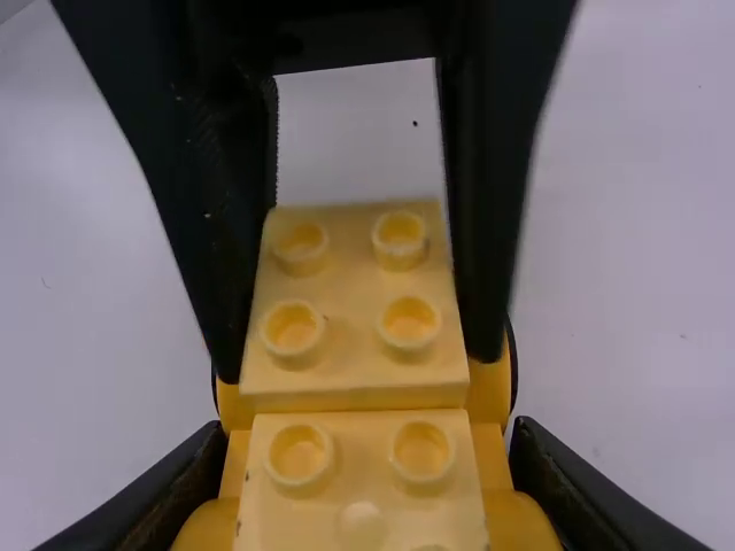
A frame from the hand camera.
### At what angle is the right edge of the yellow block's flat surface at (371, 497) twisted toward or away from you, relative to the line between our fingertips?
1° toward me

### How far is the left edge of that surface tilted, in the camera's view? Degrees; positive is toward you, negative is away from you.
-2

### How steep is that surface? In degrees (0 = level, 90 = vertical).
1°

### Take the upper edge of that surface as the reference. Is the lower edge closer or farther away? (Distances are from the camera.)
Closer

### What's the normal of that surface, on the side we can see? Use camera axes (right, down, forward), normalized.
[-0.04, -0.66, -0.75]

